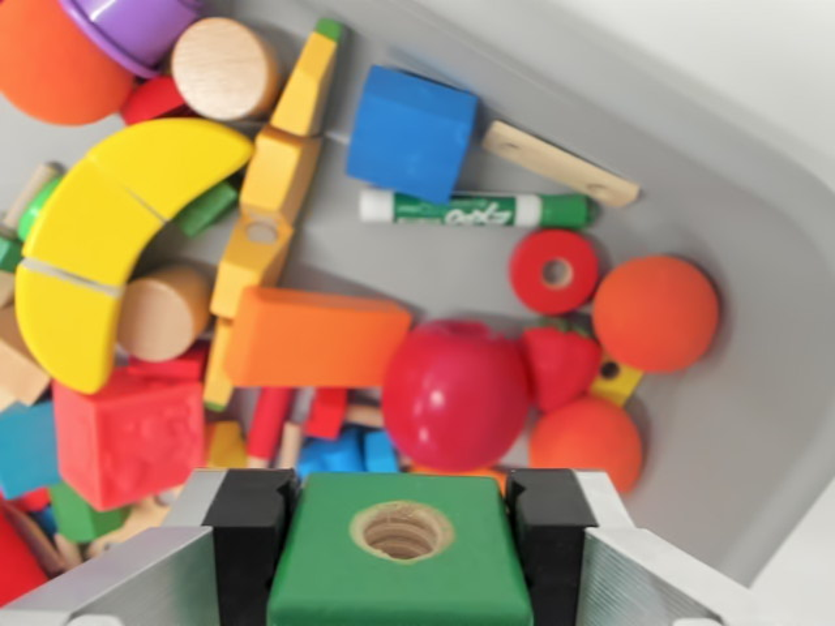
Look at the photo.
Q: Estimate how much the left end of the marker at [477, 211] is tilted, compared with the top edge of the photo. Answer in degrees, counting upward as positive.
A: 1
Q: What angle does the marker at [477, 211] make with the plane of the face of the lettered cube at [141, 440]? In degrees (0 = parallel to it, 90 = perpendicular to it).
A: 42 deg.
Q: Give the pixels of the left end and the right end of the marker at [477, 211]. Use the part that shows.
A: [360, 208] and [596, 213]
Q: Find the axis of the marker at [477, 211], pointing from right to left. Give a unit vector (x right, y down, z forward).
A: [-1.00, -0.02, 0.00]
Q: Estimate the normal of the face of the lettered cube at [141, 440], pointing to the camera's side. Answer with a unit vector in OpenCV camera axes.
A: [0.68, 0.15, -0.72]
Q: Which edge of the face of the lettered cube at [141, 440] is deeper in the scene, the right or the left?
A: The right edge.
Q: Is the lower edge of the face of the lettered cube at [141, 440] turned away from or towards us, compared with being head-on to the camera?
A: Away from us.
